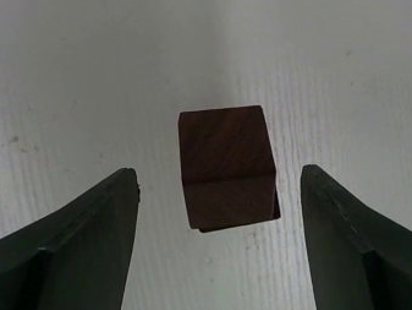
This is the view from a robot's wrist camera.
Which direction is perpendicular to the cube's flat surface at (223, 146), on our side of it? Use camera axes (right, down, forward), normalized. (-0.08, -0.53, -0.85)
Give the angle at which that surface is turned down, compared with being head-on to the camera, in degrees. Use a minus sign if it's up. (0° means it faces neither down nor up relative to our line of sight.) -33
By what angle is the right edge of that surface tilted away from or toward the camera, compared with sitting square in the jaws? 1 deg toward
